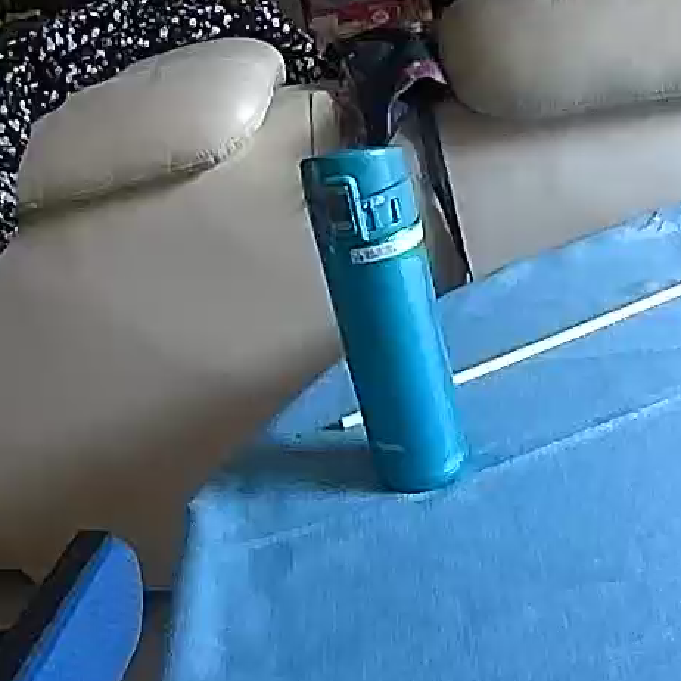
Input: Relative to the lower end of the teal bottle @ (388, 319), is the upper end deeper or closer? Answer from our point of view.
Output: closer
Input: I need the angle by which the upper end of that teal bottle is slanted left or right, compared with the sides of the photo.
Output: left by 14°
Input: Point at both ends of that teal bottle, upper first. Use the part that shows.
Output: (347, 148) and (430, 491)
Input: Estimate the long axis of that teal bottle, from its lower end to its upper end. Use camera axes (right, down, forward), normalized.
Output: [-0.23, -0.86, -0.45]
